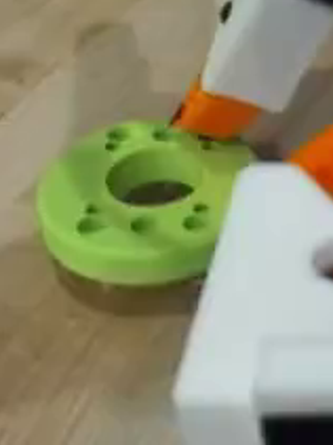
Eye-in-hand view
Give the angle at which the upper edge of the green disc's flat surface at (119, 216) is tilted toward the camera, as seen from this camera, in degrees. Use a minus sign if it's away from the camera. -45
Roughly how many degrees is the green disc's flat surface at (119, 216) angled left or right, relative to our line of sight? Left by 4 deg.
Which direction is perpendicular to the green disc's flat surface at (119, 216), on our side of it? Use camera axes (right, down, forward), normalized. x=-0.02, y=-0.69, z=-0.72
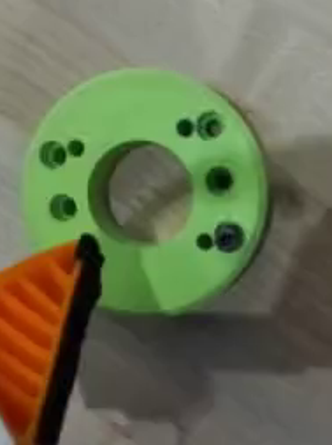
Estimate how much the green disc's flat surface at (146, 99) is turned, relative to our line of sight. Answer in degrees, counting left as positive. 13
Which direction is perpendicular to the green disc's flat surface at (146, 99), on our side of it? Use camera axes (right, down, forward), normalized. x=-0.20, y=0.05, z=-0.98
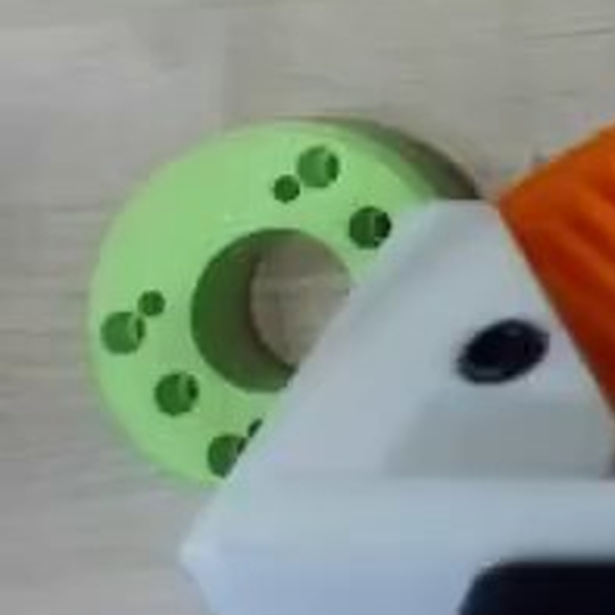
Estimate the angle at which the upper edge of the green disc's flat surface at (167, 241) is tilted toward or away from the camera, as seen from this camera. Toward the camera by 3 deg.
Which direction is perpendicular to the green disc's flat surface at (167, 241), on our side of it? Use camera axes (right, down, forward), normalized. x=-0.51, y=0.10, z=-0.86
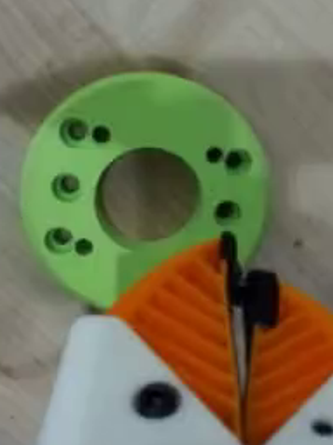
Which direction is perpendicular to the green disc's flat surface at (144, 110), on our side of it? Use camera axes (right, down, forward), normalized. x=0.05, y=0.18, z=-0.98
